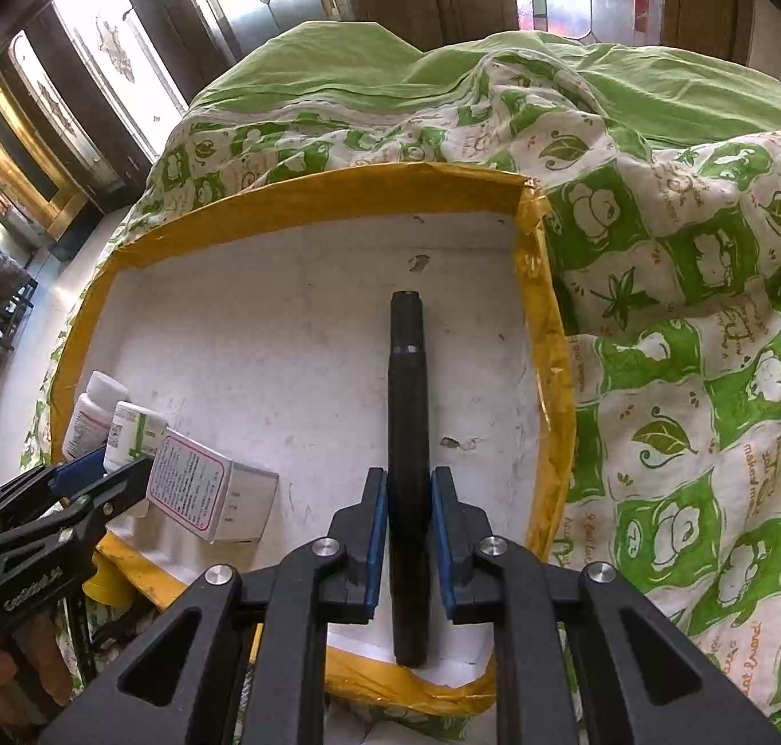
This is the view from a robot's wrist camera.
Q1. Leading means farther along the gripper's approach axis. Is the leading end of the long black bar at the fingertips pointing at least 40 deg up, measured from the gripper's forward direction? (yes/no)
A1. Yes.

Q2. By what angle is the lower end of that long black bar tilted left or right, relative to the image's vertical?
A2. Right by 1 deg.

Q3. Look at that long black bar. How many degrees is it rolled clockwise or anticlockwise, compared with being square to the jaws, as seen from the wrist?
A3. Anticlockwise by 1 deg.

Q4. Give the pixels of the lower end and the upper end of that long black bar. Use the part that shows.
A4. (412,667) and (406,290)

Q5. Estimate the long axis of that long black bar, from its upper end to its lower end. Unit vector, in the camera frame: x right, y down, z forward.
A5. x=0.00, y=0.96, z=-0.29

